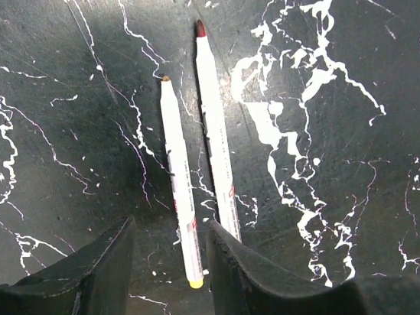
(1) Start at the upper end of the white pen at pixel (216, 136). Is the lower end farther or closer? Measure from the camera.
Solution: farther
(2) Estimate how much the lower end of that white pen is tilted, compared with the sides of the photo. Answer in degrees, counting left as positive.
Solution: -8
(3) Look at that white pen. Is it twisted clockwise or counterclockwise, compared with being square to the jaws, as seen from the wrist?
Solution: counterclockwise
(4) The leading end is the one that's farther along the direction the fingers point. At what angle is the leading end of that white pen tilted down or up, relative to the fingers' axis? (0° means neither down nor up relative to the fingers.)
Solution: up by 67 degrees
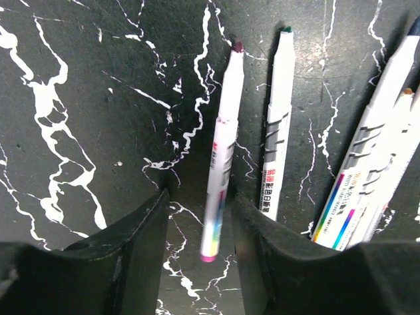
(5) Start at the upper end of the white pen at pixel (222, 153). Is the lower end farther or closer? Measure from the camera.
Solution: farther
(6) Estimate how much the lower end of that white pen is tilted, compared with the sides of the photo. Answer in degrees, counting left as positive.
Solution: 8
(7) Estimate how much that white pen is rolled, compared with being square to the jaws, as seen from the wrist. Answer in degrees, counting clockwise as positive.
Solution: 5
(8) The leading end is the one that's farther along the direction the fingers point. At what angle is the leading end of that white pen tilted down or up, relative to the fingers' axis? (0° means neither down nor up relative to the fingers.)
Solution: up by 71 degrees
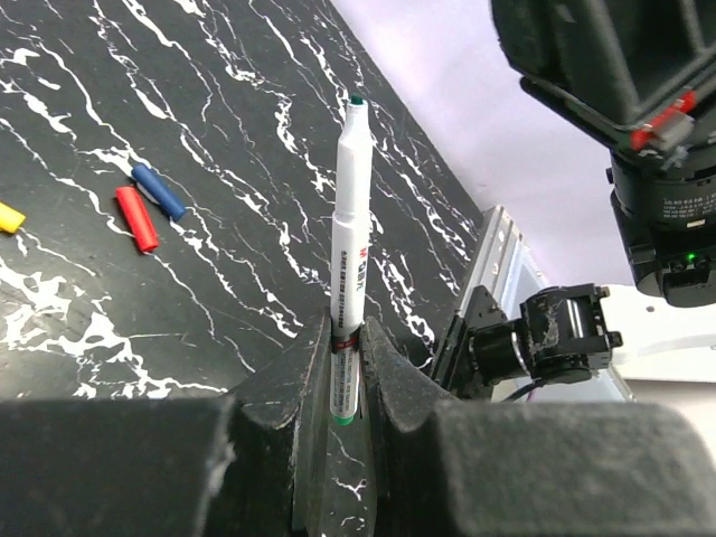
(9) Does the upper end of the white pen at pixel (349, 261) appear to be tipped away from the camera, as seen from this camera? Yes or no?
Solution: no
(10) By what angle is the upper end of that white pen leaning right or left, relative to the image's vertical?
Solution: right by 3 degrees
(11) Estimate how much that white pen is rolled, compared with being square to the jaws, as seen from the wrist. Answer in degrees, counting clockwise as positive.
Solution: 3
